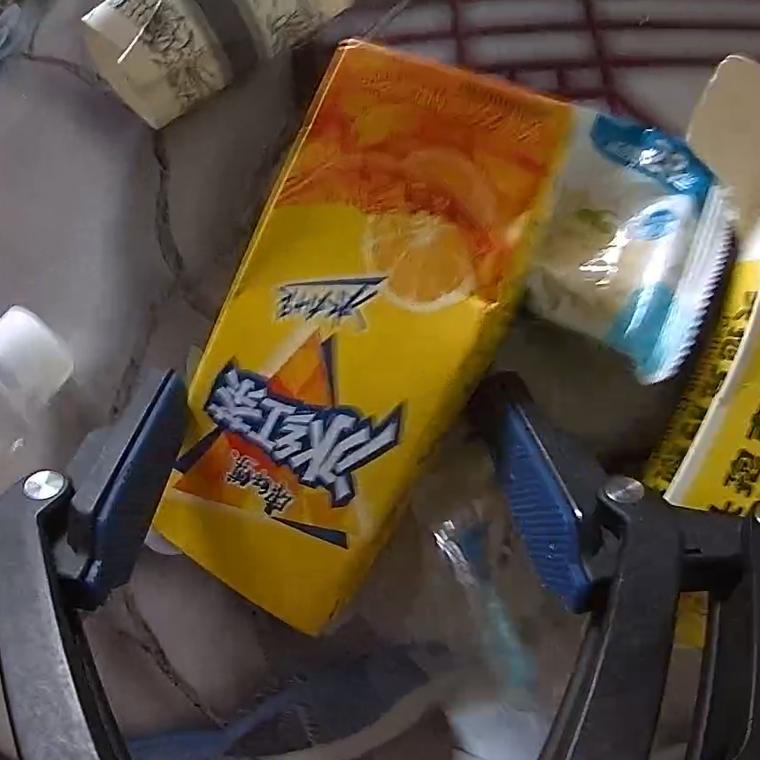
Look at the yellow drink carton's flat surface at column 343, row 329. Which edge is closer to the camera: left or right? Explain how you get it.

Normal (right, down, forward): (-0.26, 0.07, -0.96)
Result: Right

